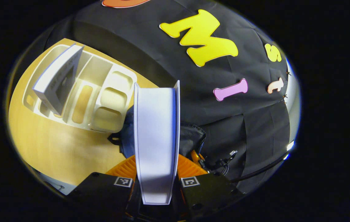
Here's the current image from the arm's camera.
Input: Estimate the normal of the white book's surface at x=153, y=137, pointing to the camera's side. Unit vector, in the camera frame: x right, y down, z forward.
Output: x=0.22, y=-0.07, z=-0.97
